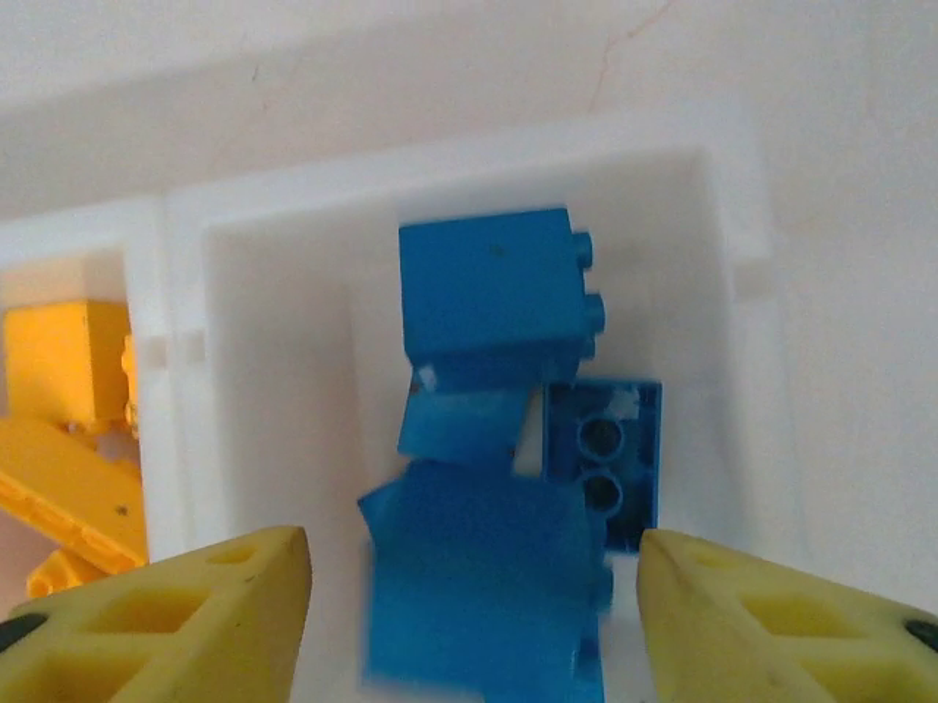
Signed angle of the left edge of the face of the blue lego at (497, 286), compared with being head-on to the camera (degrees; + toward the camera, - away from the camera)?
-5
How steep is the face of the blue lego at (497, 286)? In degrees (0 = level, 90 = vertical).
3°
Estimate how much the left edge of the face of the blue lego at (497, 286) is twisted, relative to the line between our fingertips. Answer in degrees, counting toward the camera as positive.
-7
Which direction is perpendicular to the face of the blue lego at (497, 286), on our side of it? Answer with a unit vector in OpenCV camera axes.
(-0.13, -0.05, -0.99)
